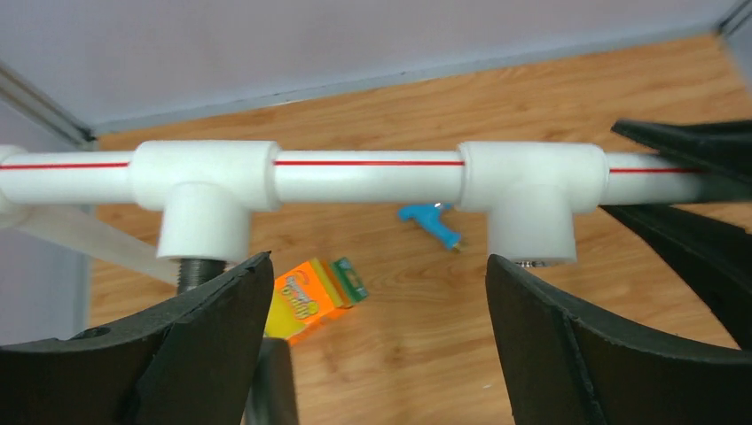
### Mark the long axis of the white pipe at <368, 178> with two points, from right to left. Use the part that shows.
<461, 178> and <273, 177>

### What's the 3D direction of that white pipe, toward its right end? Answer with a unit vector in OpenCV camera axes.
(1.00, 0.01, -0.04)

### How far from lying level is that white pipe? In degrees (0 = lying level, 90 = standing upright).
1 deg.

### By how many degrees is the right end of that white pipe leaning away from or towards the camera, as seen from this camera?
Towards by 3 deg.

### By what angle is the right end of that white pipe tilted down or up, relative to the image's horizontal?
0 deg.

